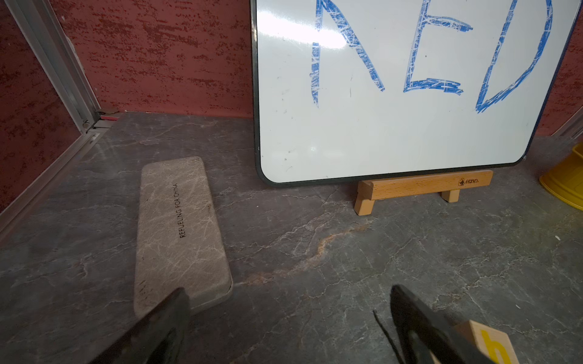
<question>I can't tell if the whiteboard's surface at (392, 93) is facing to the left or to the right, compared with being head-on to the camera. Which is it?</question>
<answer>Right</answer>
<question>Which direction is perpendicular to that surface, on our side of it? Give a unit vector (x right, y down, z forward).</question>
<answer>[0.29, 0.32, -0.90]</answer>
